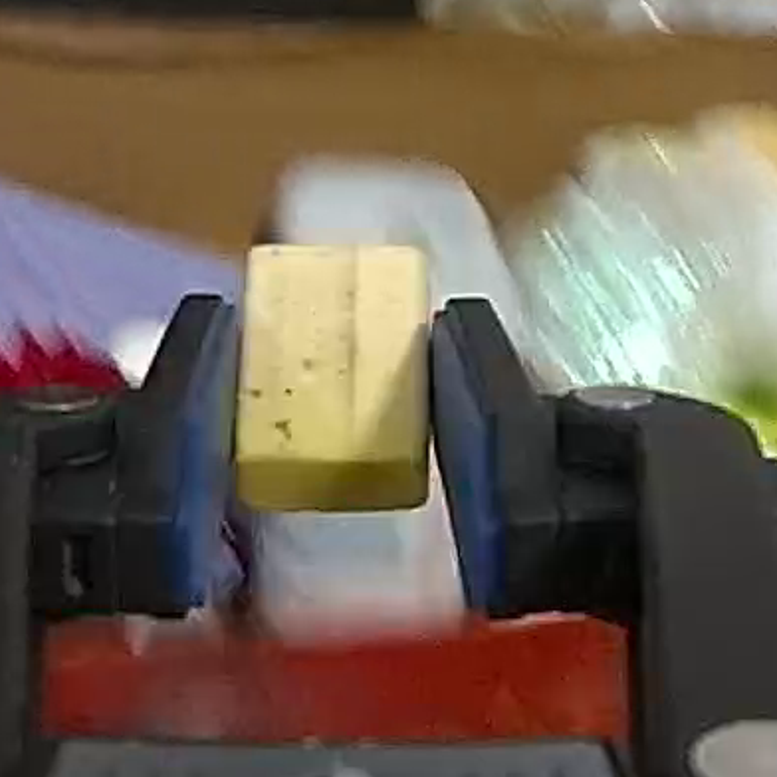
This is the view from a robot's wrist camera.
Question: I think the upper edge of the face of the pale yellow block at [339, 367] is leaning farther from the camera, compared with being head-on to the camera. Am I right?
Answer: Yes.

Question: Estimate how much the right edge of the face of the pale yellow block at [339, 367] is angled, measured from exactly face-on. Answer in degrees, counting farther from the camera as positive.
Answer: -2

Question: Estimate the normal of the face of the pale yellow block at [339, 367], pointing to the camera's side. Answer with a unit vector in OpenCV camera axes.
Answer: [0.00, -0.61, -0.79]

